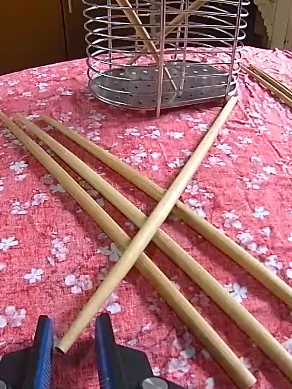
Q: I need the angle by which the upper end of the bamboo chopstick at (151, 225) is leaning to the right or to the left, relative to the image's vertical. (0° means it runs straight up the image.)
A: 35° right
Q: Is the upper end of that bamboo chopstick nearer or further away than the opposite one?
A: Further away
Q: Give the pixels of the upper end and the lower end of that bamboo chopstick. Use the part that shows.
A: (235, 96) and (60, 349)
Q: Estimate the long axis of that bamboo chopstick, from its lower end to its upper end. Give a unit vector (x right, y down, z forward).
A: [0.45, -0.57, 0.69]
